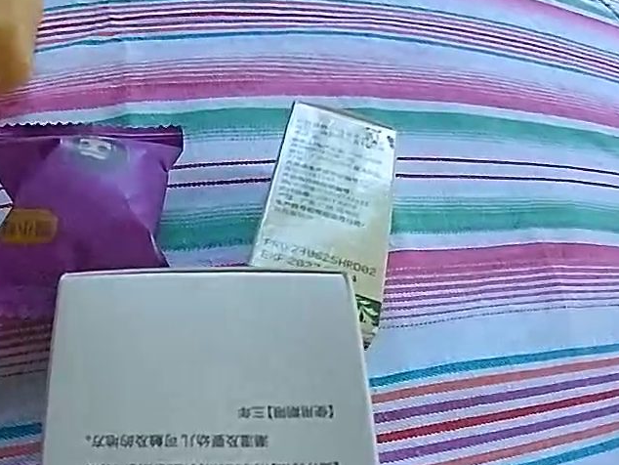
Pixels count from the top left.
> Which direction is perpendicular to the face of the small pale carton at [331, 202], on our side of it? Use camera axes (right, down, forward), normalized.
(0.20, -0.63, -0.75)
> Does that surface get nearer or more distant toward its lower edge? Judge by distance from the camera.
Nearer.
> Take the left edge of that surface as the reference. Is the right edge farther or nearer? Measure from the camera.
Farther.
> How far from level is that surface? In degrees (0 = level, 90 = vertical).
2°.
